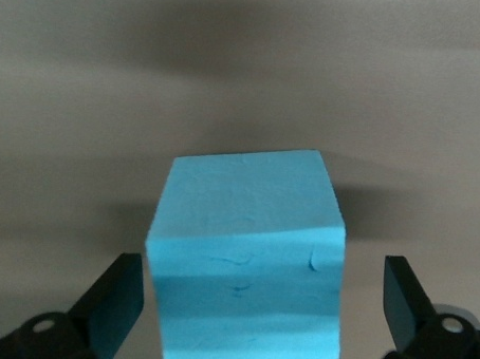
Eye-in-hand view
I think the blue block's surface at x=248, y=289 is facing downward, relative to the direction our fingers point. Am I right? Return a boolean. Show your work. Normal (right, down, forward): x=0.00, y=0.44, z=-0.90
Fingers: x=0.12, y=-0.25, z=0.96
Result: True
